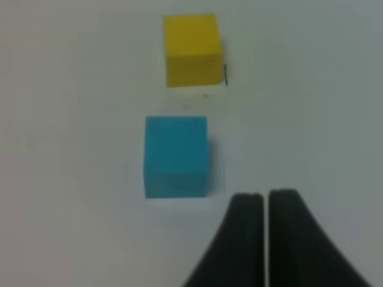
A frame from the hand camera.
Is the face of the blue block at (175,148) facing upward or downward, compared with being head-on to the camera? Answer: Upward
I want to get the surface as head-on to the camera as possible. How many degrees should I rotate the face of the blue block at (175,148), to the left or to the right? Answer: Turn it to the right by 2 degrees
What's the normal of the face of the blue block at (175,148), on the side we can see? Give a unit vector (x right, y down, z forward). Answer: (-0.01, -0.49, -0.87)
